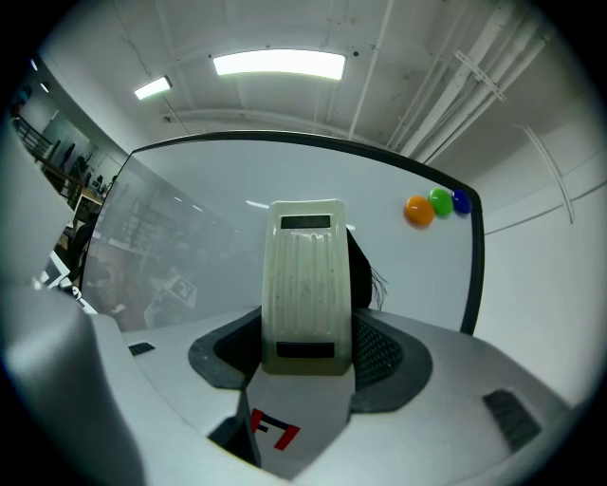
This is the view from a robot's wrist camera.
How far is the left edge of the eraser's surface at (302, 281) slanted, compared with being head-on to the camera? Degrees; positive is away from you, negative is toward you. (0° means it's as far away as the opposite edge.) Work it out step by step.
Normal (right, down, forward): [-0.11, -0.27, -0.96]
Result: 7
